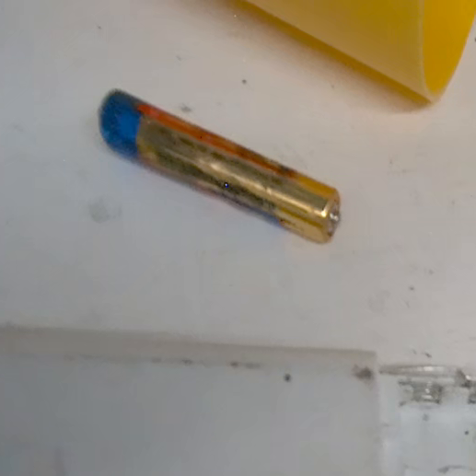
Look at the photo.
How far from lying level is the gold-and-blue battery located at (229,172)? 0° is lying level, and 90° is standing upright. 2 deg
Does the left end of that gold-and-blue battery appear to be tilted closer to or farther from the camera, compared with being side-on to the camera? Farther
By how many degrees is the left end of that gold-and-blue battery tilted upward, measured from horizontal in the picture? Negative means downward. 25
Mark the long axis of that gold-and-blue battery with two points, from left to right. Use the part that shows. (98,112) and (339,222)
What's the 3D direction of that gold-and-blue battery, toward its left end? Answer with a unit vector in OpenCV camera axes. [-0.91, -0.30, 0.30]
